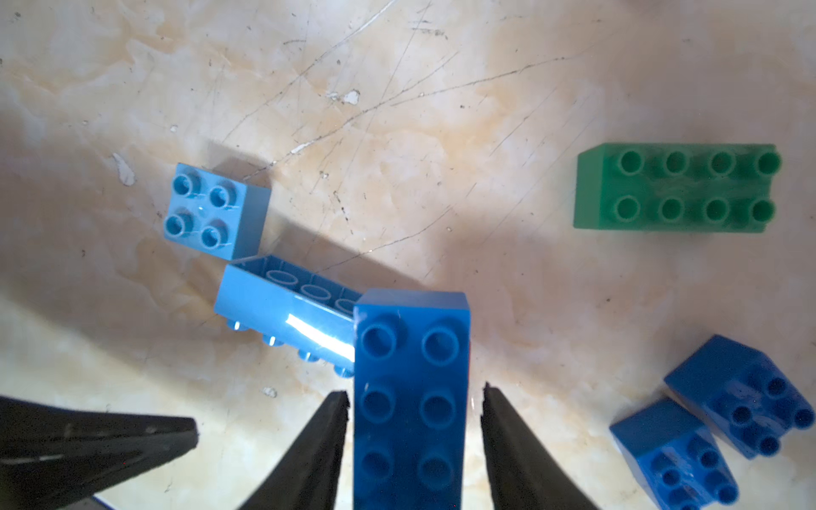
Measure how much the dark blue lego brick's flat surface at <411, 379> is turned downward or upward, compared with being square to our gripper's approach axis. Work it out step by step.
Normal (right, down, forward): x=-0.05, y=0.08, z=-1.00
Fingers: x=0.01, y=-0.46, z=0.89
Result: upward by 23 deg
